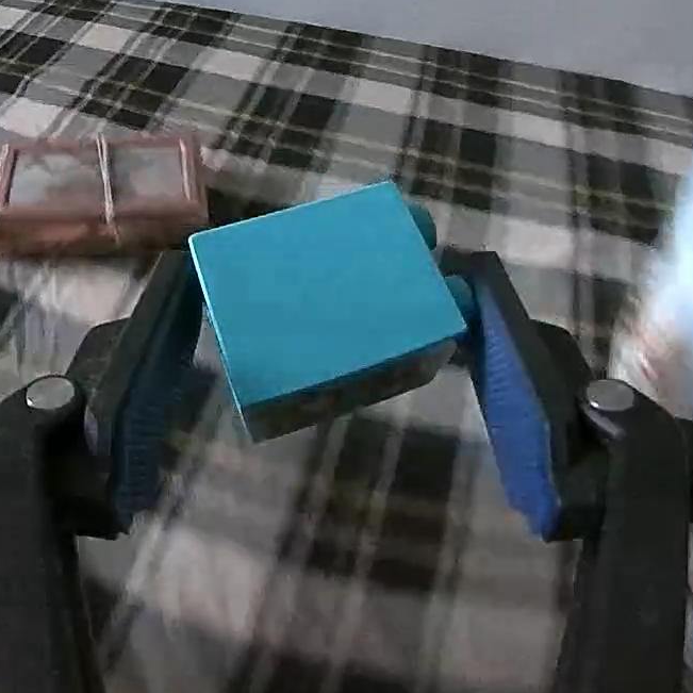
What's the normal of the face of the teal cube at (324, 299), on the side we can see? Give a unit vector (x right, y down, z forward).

[0.08, -0.31, -0.95]

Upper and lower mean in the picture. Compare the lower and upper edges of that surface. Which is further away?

Upper

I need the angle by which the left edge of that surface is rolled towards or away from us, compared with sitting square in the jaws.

3 degrees towards

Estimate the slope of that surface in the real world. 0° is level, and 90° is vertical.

15 degrees

